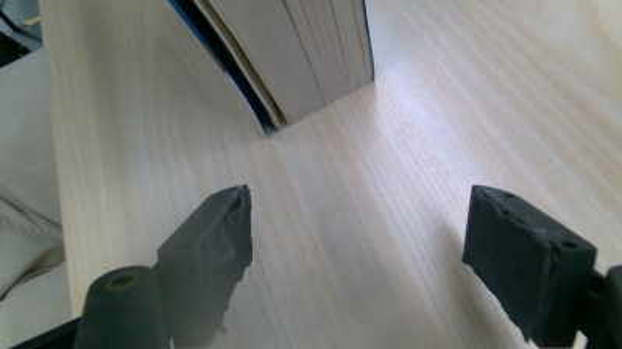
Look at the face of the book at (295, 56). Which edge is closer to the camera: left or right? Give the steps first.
Normal (right, down, forward): [0.39, 0.76, -0.52]
Result: The left edge
